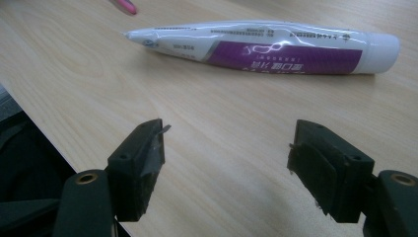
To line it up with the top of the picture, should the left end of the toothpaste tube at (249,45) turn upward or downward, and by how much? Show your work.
Ends: left (125,37); right (397,56)
Result: turn it 4° downward
